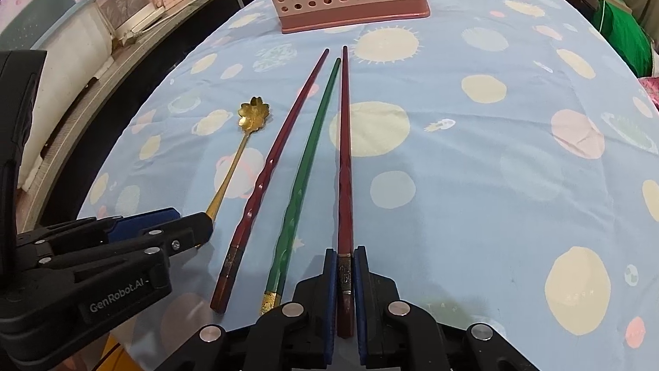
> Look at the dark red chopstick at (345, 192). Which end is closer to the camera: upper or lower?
Lower
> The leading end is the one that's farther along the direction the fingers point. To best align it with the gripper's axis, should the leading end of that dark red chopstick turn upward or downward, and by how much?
Turn it 42° down
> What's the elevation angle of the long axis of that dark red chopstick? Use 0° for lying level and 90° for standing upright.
2°
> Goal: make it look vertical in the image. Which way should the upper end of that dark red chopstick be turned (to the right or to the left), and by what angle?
0°
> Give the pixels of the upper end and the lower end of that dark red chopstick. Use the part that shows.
(345, 46) and (346, 337)
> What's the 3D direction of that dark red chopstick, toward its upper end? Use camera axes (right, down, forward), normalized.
x=0.03, y=-0.83, z=0.56
